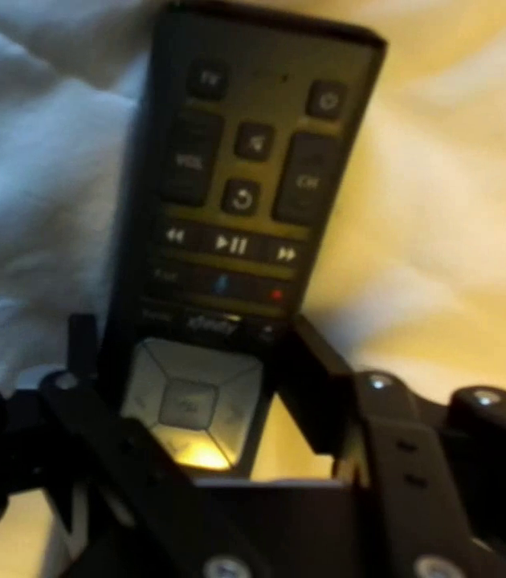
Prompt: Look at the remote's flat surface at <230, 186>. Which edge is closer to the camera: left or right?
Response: Left

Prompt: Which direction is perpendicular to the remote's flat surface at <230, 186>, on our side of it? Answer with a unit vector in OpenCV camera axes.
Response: x=0.24, y=0.30, z=-0.92

